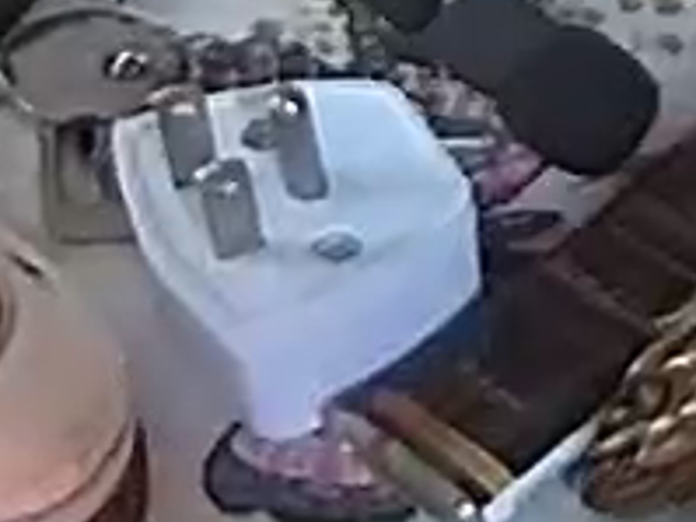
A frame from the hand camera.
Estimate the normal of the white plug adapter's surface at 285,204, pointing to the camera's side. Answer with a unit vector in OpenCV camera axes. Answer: [-0.08, -0.56, -0.82]
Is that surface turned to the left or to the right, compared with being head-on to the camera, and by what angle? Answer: 7° to the left
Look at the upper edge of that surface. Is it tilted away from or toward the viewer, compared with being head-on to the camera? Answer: away from the viewer
